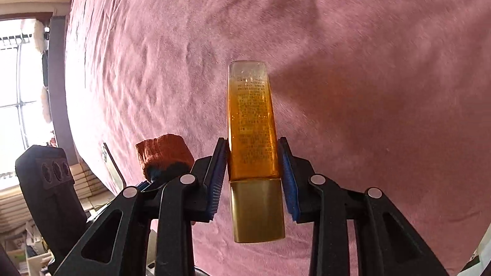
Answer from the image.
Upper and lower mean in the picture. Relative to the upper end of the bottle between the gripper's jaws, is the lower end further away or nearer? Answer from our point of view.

Nearer.

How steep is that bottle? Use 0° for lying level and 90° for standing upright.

31 degrees.

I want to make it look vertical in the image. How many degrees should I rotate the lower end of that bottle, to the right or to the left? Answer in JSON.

{"turn": "left", "degrees": 4}

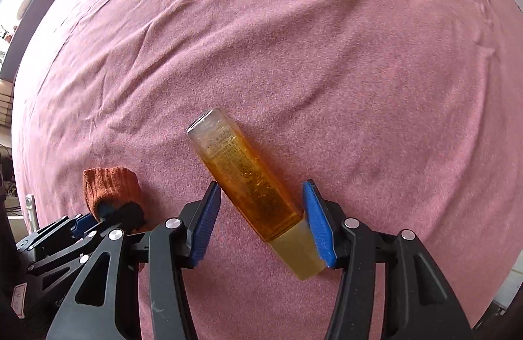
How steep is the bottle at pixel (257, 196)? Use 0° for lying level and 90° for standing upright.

1 degree.

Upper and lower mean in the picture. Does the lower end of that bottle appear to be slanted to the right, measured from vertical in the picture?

Yes.

